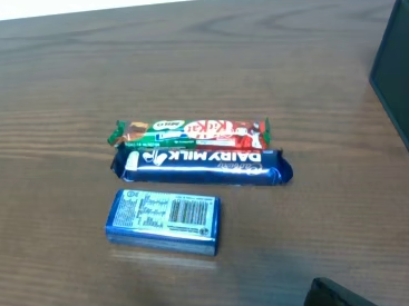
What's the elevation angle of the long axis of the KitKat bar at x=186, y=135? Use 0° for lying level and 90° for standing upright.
0 degrees.
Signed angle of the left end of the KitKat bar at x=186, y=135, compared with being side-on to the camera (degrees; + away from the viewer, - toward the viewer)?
8
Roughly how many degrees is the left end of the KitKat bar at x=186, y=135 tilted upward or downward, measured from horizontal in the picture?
1 degree up.
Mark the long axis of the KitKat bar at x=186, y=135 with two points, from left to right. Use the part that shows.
x=108, y=133 and x=269, y=137
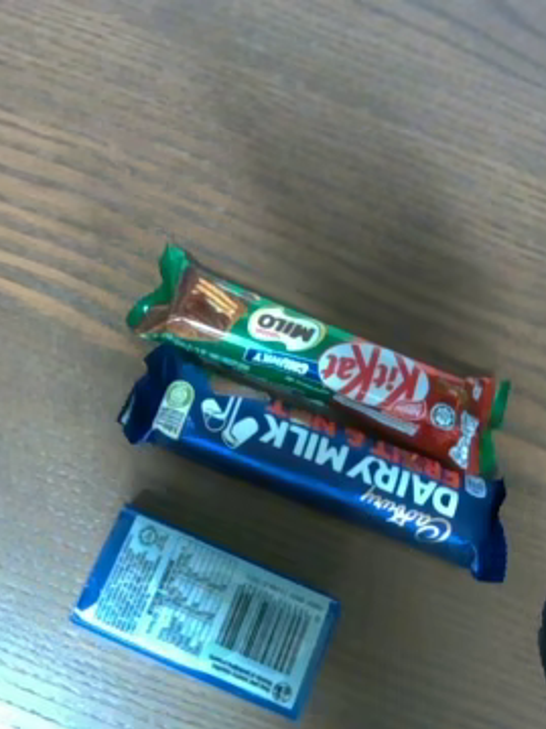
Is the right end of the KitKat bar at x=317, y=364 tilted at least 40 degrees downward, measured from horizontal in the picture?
No.
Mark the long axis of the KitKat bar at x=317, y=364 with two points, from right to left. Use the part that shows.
x=504, y=447 and x=140, y=285
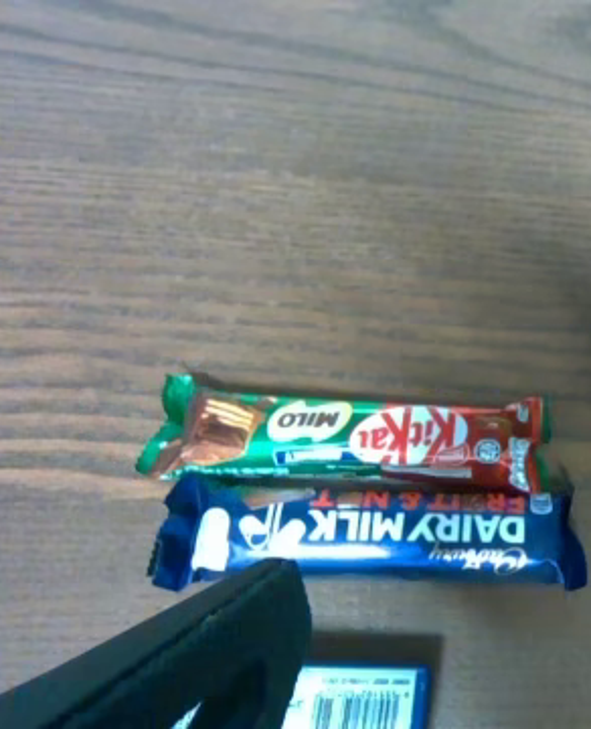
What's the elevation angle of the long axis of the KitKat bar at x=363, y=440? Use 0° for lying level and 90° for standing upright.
1 degree.
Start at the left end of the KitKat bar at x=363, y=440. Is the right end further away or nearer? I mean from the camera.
Nearer.
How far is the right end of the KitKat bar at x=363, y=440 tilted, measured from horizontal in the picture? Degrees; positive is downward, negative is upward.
4
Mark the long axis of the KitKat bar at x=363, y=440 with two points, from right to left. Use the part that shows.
x=548, y=451 and x=143, y=426
